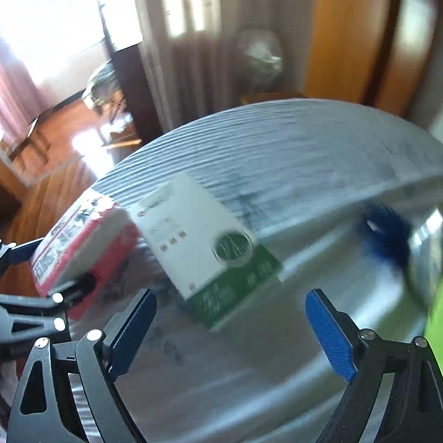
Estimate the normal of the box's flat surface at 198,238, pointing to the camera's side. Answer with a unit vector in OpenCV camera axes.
(-0.10, -0.50, -0.86)
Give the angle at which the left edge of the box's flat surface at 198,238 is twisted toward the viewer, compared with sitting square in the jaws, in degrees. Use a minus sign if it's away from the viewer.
-3
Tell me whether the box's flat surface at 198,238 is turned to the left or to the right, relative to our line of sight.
To the left
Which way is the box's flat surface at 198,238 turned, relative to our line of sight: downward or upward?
Upward
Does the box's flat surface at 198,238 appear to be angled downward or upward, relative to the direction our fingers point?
Upward
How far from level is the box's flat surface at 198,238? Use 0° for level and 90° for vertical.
1 degree
